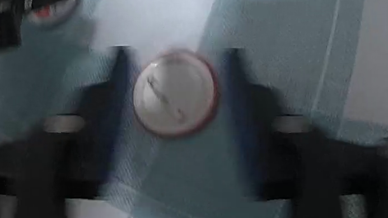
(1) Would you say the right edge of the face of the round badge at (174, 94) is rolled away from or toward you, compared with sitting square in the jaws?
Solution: toward me
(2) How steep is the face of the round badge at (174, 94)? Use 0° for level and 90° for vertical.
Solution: 1°
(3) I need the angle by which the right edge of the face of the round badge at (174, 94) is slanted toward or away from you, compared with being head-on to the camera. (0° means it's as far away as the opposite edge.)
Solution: 23° toward me
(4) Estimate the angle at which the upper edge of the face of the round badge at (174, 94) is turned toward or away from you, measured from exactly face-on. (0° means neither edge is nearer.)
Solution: 14° away from me
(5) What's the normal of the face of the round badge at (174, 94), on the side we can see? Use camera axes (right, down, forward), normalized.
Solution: (-0.34, -0.18, -0.92)
